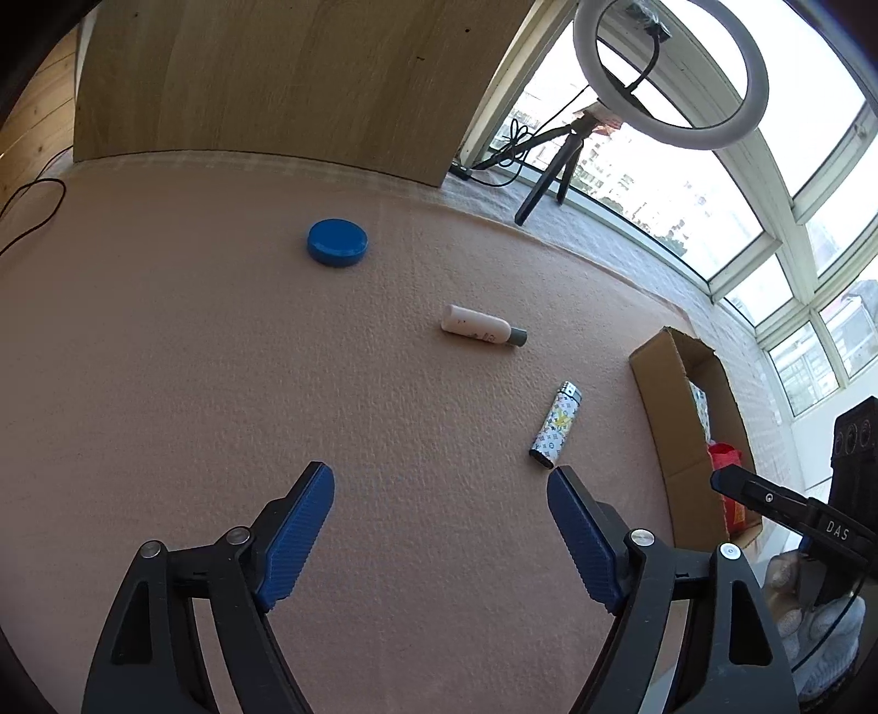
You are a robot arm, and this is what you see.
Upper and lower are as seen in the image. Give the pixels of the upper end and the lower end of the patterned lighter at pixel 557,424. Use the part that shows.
574,384 and 539,464
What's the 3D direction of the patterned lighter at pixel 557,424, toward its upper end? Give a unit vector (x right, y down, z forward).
(0.52, -0.56, 0.65)
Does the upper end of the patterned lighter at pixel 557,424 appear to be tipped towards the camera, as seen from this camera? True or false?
False
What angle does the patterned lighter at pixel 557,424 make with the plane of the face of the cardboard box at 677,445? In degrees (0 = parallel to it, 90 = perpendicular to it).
39°
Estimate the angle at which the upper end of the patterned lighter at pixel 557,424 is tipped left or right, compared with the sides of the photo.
23° right
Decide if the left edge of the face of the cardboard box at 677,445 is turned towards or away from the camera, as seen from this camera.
Away from the camera
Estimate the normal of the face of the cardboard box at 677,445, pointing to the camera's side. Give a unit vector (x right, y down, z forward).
(-0.95, -0.12, -0.30)
